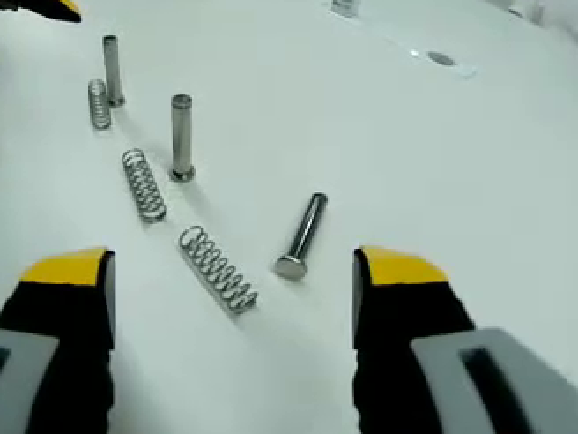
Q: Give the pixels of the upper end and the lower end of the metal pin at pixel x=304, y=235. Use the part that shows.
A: x=321, y=193 and x=286, y=278
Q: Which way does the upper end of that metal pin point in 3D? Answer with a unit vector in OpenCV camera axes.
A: x=0.30, y=-0.67, z=0.67
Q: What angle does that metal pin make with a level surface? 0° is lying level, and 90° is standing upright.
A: 2°
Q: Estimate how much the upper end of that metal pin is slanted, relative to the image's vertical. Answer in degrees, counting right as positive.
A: 22
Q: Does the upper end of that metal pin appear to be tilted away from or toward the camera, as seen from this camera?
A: away
